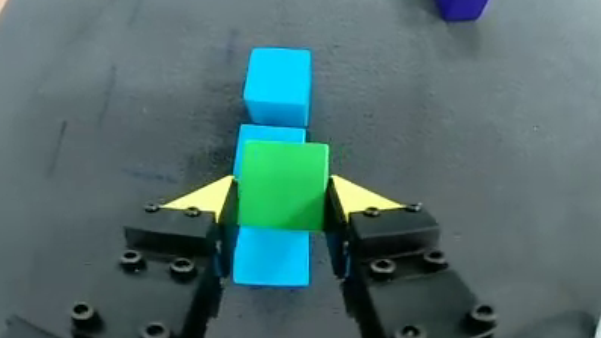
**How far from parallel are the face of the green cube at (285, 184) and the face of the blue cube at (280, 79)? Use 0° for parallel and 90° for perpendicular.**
3 degrees.

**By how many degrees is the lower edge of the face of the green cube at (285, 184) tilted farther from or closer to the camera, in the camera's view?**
Closer to the camera by 6 degrees.

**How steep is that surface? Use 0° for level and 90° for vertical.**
6 degrees.

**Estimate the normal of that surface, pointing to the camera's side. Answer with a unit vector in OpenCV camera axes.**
(0.04, -0.15, -0.99)

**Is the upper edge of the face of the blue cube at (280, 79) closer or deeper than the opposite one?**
Deeper.

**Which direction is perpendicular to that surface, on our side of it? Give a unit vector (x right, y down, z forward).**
(0.00, -0.19, -0.98)

